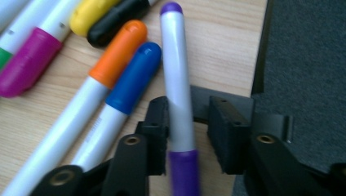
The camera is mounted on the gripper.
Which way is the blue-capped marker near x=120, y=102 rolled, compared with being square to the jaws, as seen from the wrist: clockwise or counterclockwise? CW
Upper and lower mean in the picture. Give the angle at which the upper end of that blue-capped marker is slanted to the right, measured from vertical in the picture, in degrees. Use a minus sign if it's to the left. 30
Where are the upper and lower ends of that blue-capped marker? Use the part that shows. x=154, y=43 and x=82, y=170
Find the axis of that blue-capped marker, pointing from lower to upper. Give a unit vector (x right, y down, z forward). (0.46, -0.88, 0.15)
